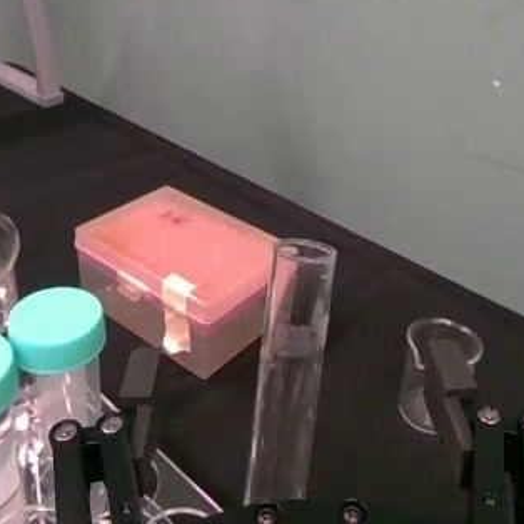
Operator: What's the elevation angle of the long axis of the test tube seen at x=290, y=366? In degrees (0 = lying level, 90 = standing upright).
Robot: 81 degrees
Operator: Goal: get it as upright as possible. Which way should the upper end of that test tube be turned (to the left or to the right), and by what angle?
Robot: Turn it to the left by 1 degree
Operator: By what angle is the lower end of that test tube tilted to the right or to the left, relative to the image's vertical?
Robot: To the left by 6 degrees
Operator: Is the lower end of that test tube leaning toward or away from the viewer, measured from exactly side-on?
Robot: Away from the viewer
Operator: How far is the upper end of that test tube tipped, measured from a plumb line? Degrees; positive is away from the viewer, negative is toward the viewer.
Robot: 9
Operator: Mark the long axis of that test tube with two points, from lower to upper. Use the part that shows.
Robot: x=274, y=507 and x=304, y=240
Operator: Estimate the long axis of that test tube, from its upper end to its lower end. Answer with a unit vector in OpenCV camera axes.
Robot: [-0.09, 0.90, 0.44]
